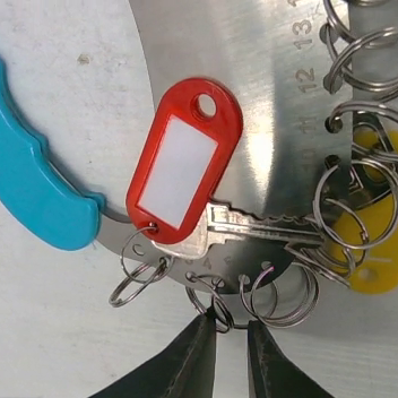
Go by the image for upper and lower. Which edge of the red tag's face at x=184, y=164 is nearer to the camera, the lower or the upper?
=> the upper edge
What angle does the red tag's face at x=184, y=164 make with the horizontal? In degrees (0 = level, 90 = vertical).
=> 5 degrees
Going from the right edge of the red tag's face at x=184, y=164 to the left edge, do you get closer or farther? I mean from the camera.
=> farther
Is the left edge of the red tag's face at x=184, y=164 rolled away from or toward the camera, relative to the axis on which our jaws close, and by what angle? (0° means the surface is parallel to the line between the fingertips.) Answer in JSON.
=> {"direction": "away", "degrees": 14}
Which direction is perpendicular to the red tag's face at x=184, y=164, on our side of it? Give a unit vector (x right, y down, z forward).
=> x=-0.34, y=0.31, z=-0.89
